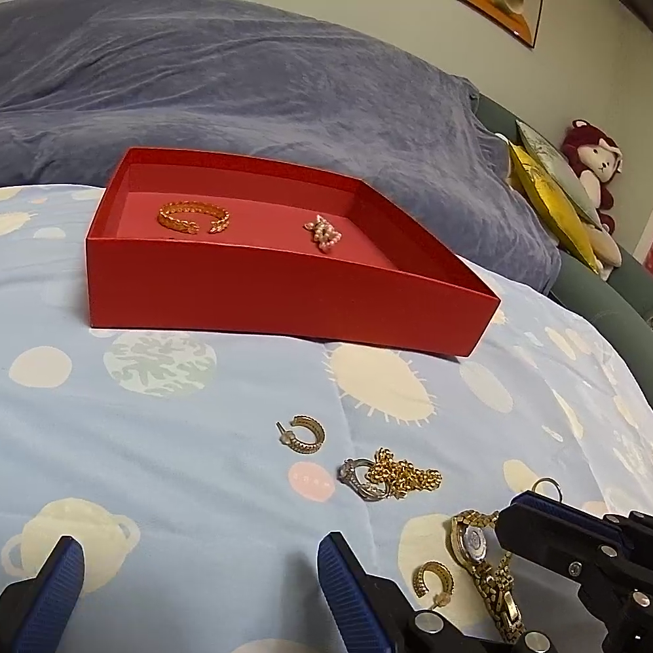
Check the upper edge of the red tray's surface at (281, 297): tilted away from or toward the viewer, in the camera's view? Toward.
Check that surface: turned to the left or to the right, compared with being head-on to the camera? Right.
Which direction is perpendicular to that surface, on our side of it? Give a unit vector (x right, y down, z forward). (0.29, 0.60, -0.74)
